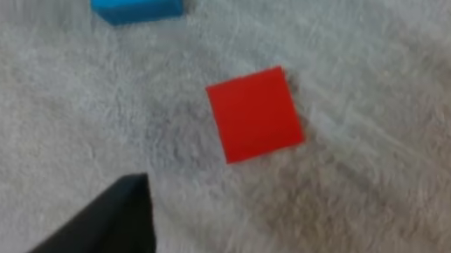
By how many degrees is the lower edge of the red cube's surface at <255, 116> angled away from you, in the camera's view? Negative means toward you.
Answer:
3
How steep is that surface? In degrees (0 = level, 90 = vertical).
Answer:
4°
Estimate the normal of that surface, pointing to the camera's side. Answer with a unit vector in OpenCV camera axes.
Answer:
[-0.01, 0.07, -1.00]
